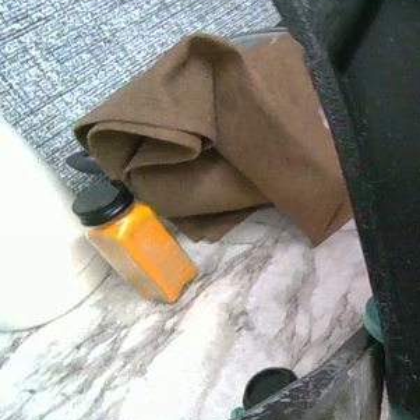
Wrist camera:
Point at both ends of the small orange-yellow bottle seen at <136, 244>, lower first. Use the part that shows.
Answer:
<180, 296> and <88, 187>
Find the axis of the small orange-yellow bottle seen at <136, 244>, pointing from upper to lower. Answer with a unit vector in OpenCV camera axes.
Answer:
x=0.48, y=0.76, z=0.44
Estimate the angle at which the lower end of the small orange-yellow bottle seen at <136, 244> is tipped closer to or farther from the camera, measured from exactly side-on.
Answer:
farther by 25 degrees
